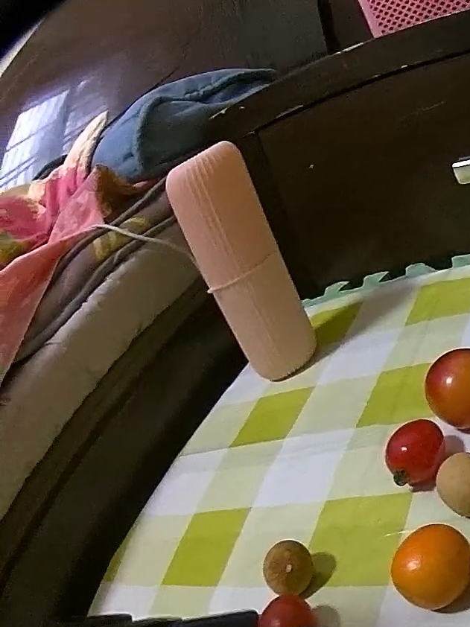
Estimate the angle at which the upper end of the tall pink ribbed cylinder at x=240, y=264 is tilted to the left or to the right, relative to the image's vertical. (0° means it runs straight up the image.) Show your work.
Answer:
Ends: upper x=199, y=153; lower x=291, y=374
Result: 23 degrees to the left
